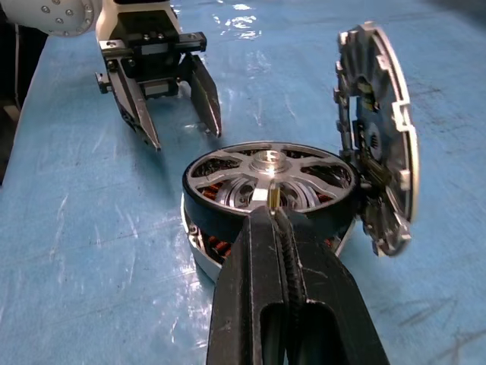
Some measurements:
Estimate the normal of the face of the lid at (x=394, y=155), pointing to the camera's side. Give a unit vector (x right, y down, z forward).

(-0.99, 0.11, 0.02)

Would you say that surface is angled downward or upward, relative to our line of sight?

Down

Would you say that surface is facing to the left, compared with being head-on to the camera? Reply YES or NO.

YES

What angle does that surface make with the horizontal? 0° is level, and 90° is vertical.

84°

